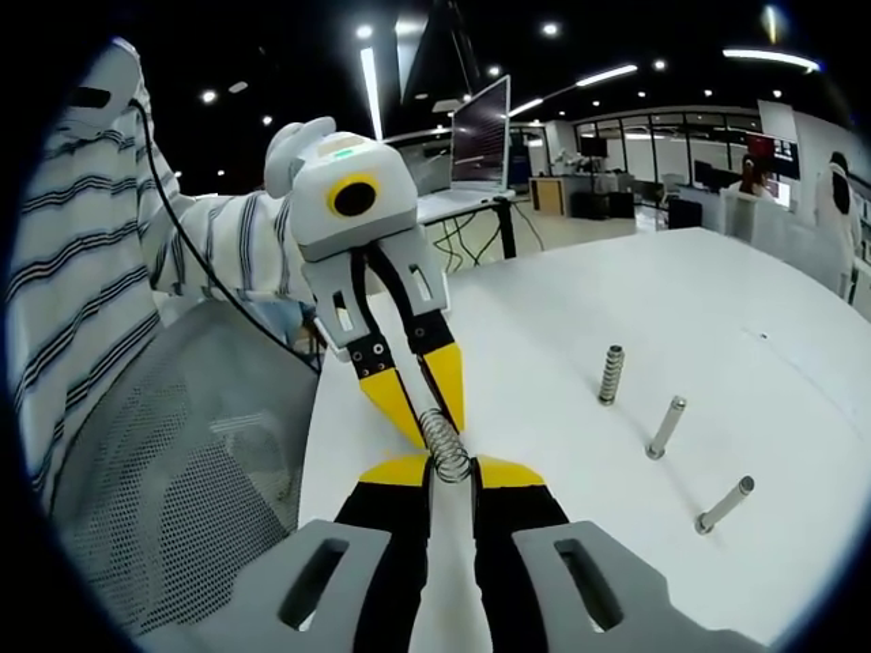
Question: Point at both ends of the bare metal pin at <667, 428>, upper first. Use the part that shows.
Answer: <681, 397> and <650, 458>

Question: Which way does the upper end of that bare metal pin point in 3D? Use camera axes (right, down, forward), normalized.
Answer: (-0.21, -0.85, -0.49)

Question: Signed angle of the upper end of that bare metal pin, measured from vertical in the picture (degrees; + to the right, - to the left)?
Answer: 27

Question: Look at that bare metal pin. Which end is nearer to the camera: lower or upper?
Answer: upper

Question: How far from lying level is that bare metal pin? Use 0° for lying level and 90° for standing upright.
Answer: 89°

